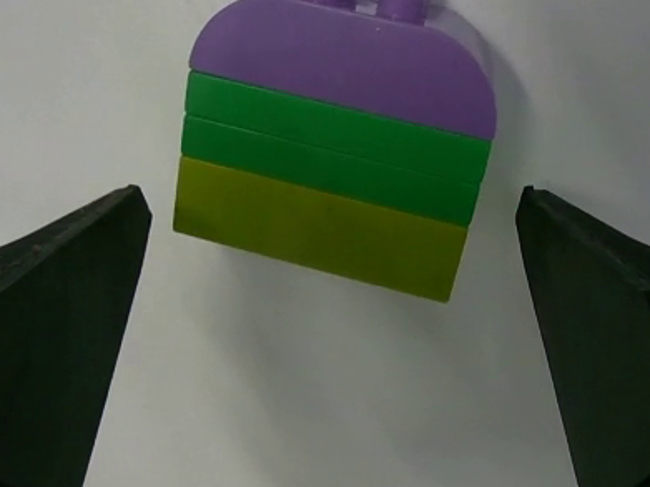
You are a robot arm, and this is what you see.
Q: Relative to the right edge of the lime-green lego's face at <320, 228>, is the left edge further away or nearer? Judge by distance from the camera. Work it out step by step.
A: Normal (right, down, forward): [-0.20, 0.45, -0.87]
Result: Further away.
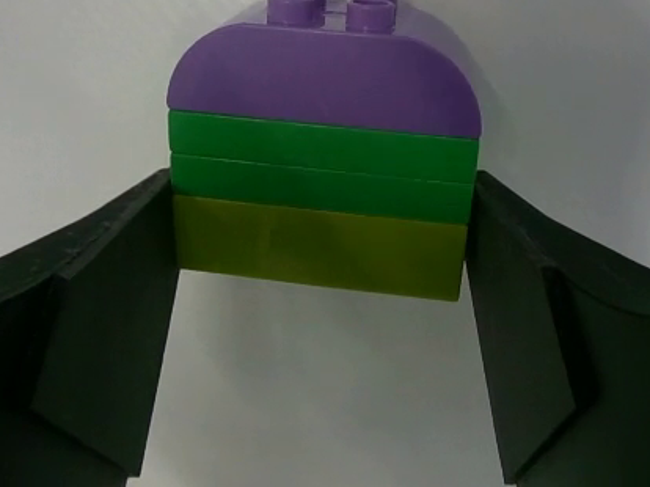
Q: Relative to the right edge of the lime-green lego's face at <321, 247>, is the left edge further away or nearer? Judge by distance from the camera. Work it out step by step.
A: Normal (right, down, forward): [-0.15, 0.52, -0.84]
Result: Further away.
